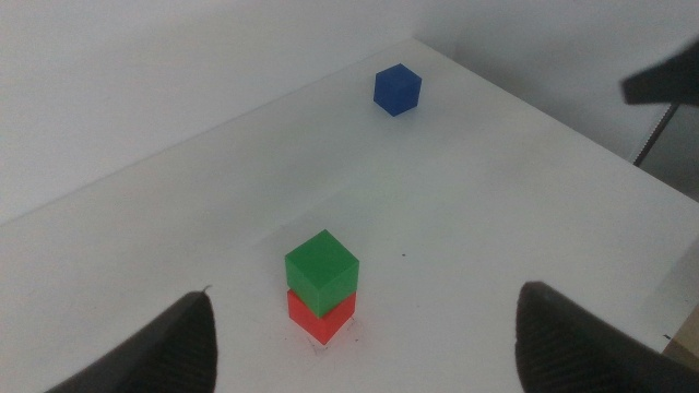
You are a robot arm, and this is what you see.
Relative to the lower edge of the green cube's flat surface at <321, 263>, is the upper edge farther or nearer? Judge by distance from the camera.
Farther
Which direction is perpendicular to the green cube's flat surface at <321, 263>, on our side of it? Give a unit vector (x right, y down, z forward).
(0.07, -0.65, -0.76)
